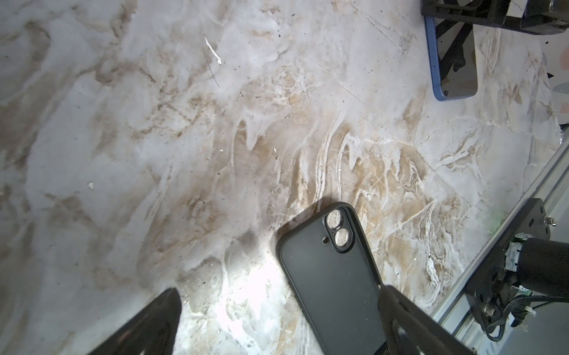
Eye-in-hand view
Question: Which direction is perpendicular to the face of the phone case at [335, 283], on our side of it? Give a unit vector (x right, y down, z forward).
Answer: [0.38, -0.03, -0.93]

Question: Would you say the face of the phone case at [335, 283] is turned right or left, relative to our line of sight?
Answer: Right

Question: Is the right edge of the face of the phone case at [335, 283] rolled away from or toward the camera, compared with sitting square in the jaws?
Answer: Away

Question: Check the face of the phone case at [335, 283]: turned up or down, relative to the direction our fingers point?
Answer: Up

